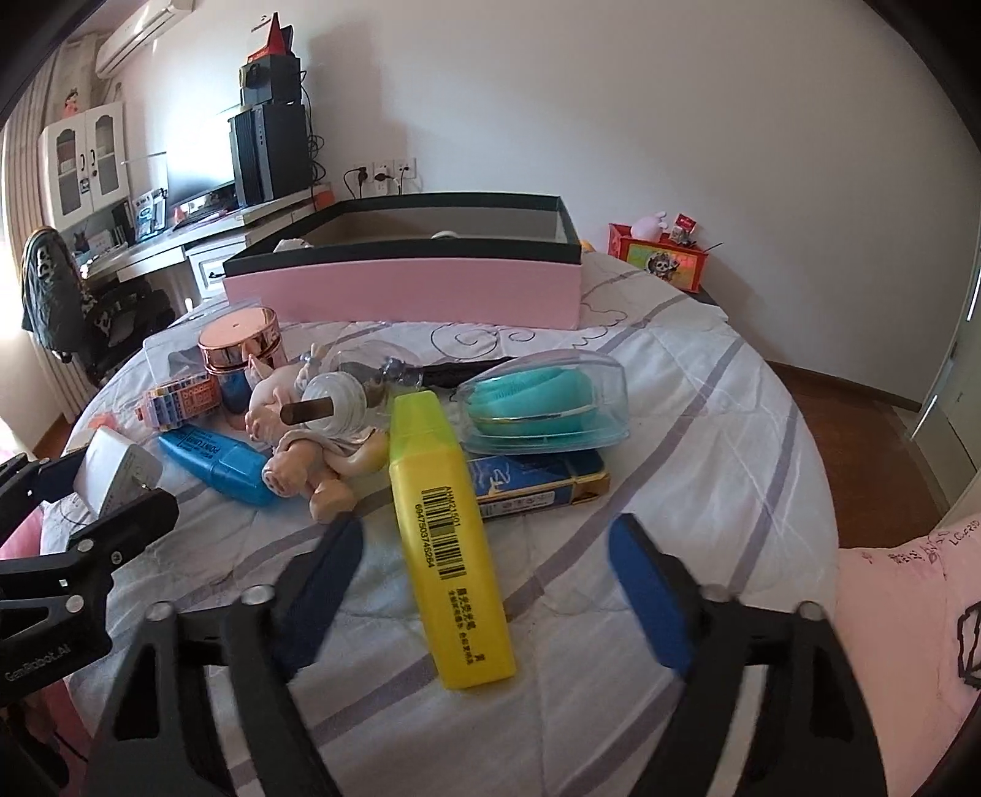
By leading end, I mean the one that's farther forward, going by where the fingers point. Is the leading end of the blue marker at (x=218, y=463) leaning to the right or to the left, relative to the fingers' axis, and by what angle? Left by 70°.
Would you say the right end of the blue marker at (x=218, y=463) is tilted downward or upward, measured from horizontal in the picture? Down.
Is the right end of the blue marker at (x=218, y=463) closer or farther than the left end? Closer.
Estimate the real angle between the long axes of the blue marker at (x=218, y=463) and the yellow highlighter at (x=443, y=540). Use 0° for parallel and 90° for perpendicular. 57°.
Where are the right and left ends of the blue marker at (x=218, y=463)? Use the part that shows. (x=277, y=493) and (x=162, y=430)
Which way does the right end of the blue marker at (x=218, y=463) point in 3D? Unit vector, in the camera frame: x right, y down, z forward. x=0.94, y=0.16, z=-0.30
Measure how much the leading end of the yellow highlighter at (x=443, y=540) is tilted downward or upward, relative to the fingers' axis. Up by 41°.
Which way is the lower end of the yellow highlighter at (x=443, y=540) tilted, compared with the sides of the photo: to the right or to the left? Right.
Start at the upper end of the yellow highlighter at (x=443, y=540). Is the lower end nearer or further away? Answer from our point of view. Nearer.
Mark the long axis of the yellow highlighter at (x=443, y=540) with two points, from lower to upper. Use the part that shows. (x=480, y=684) and (x=413, y=392)
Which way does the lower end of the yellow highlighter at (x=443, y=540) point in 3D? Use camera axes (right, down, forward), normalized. x=0.26, y=0.77, z=-0.59
